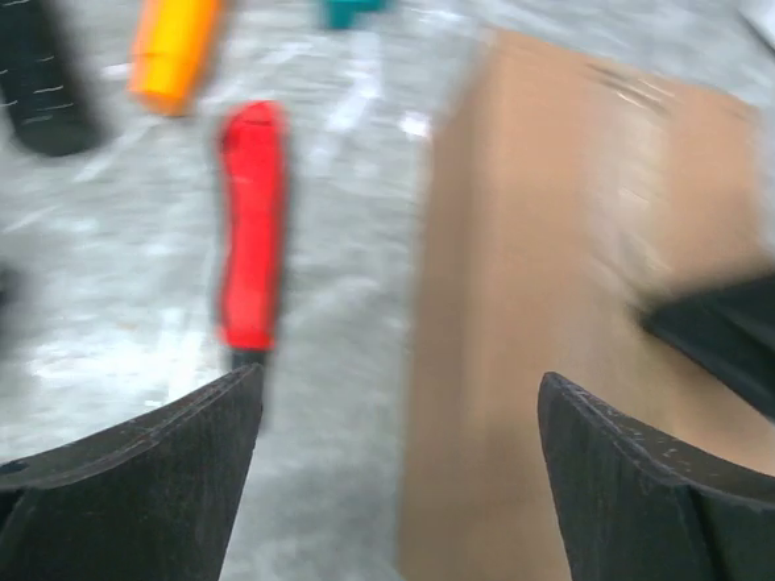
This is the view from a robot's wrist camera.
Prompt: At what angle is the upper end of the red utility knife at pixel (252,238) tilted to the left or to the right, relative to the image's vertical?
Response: To the right by 1°.

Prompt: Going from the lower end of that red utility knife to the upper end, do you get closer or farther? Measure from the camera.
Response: Farther.

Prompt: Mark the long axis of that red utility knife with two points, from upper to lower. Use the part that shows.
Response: (254,100) and (251,367)

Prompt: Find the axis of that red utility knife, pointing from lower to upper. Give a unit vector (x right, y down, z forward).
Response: (-0.03, -0.98, 0.21)

